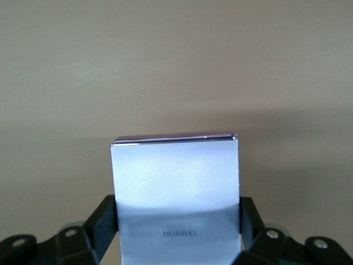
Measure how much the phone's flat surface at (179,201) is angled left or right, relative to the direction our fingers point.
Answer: 0°
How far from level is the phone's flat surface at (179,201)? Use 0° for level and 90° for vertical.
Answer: 2°
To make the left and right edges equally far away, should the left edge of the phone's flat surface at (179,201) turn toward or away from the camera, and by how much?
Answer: turn it toward the camera by 4°
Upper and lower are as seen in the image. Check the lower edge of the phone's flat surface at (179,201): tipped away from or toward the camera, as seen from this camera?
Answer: away from the camera
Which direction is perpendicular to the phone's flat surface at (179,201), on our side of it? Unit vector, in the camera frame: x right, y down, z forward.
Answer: x=-0.08, y=0.13, z=-0.99
